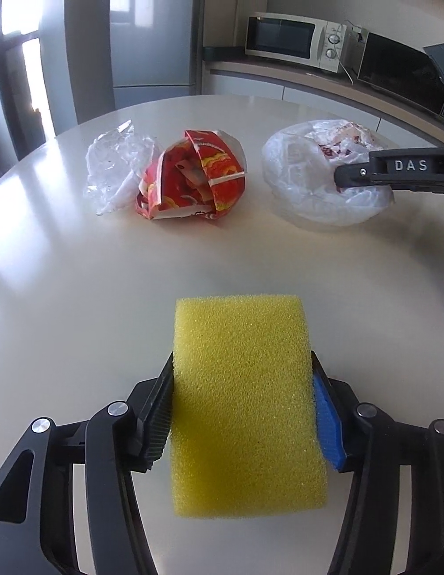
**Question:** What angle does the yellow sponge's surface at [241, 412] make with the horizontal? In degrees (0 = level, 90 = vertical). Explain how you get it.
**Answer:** Normal (right, down, forward): x=-0.06, y=-0.50, z=-0.86
Up: x=0.01, y=-0.60, z=-0.80
Result: 8°

